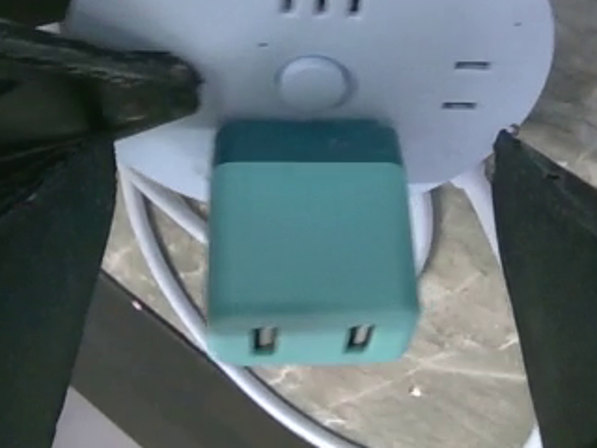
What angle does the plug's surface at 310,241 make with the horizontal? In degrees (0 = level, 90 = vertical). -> 72 deg
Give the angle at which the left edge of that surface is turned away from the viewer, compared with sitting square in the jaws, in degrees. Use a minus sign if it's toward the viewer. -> -1
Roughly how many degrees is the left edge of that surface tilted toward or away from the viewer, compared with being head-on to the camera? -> 0 deg
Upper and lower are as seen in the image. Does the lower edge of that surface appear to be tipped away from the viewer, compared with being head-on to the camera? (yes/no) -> no
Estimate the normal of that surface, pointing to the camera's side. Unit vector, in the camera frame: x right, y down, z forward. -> (-0.02, -0.46, -0.89)
